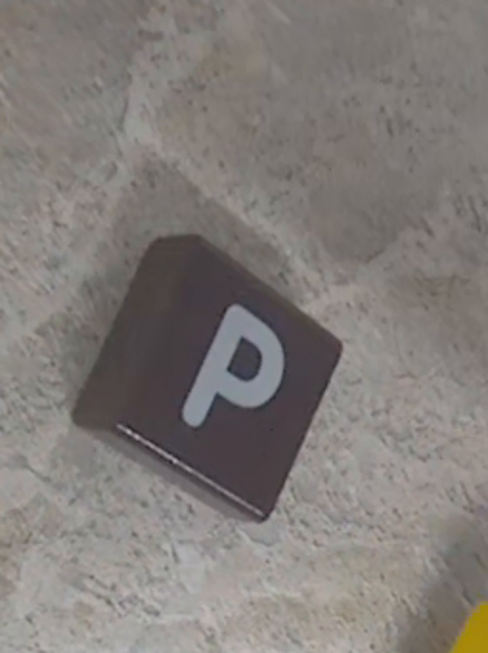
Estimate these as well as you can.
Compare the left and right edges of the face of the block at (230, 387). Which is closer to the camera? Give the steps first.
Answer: Normal (right, down, forward): [0.47, 0.00, -0.88]
Result: Left.
